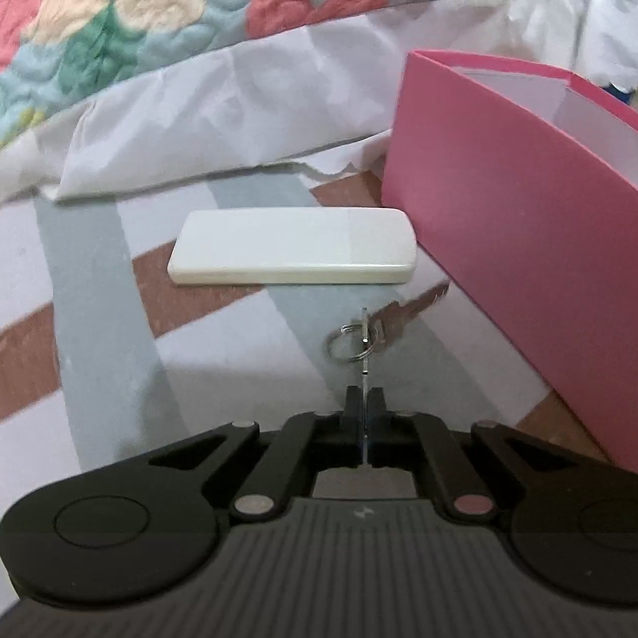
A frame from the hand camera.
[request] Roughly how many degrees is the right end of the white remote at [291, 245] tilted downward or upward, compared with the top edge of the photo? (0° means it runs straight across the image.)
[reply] 1° upward
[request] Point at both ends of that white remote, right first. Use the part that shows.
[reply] [416, 247] and [167, 249]
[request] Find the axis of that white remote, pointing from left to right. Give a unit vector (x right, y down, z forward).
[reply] [1.00, -0.01, 0.00]
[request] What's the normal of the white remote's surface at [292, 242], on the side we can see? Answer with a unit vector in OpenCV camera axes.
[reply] [-0.01, -0.50, -0.86]
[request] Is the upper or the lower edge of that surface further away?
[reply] the upper edge
